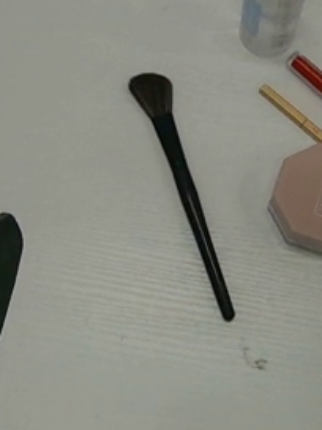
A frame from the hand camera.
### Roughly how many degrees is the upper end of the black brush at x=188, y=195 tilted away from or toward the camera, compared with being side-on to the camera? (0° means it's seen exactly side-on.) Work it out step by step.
Ends: upper x=147, y=71; lower x=230, y=320
Axis, lower to upper (right, down, forward): (-0.29, -0.92, 0.26)
Result: 17 deg away from the camera

